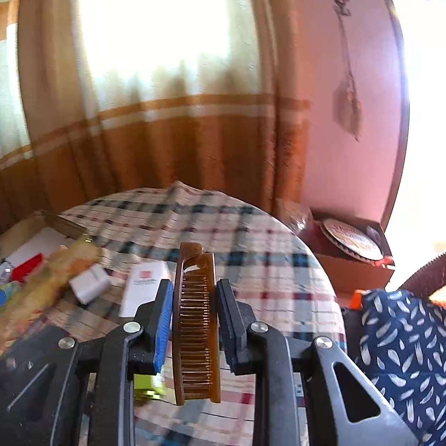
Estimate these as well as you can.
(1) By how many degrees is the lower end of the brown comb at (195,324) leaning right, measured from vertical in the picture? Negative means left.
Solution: 0
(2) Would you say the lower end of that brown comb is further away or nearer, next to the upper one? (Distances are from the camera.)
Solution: Nearer
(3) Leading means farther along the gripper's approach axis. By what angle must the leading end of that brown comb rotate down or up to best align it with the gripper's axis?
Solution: Turn it down by 35 deg
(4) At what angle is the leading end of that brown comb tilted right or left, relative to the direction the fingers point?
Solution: 0 deg
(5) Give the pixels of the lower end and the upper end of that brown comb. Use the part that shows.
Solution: (195,405) and (194,242)
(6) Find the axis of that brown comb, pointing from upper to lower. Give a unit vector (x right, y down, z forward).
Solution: (0.09, 0.74, -0.66)
